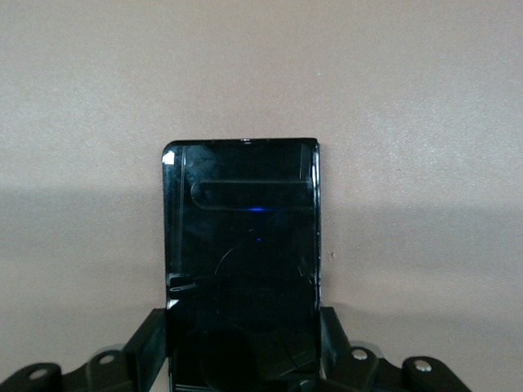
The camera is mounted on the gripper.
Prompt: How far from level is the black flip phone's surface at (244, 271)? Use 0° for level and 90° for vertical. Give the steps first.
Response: Normal (right, down, forward): (-0.04, 0.02, -1.00)
Up: (0.00, 0.03, -1.00)
Result: 2 degrees.

